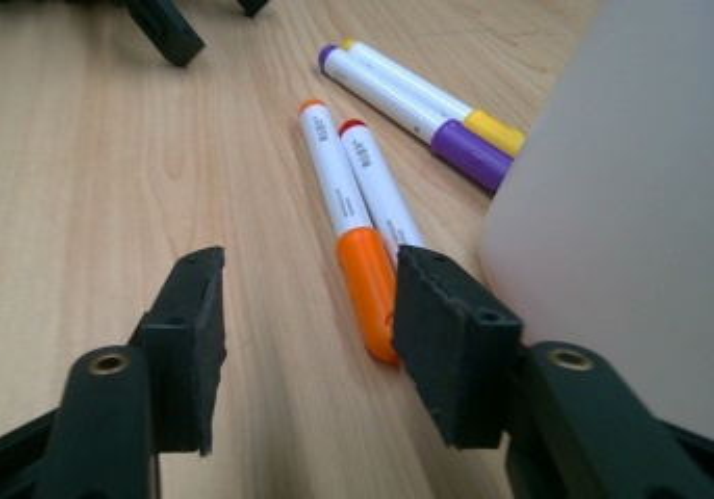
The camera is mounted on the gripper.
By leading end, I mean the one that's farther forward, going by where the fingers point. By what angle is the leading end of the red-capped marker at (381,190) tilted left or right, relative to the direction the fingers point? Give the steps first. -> Ends: upper (348,120); lower (414,260)
Axis, lower to upper (right, down, forward): (-0.29, -0.77, 0.56)
Fingers: (-0.18, -0.31, 0.93)
Result: left by 13 deg
